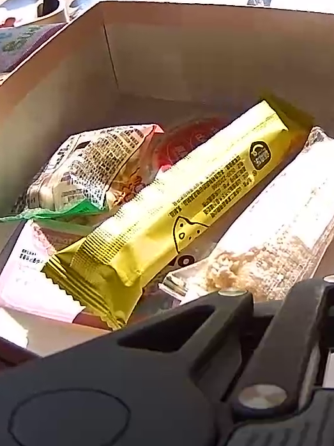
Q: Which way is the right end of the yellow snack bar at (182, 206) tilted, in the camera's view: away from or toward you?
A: Away.
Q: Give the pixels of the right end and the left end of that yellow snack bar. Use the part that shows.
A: (298, 108) and (72, 307)
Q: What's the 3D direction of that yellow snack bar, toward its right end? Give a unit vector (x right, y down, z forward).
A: x=0.68, y=-0.58, z=0.46
